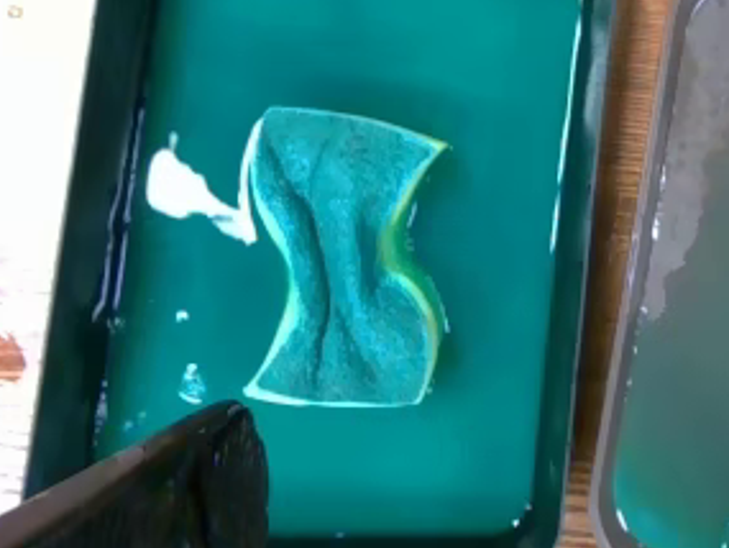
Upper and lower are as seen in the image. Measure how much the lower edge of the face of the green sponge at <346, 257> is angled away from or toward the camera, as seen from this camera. 5 degrees away
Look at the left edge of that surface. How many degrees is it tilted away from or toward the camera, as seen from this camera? 7 degrees away
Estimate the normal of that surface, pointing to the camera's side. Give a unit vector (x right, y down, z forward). x=-0.10, y=0.11, z=-0.99
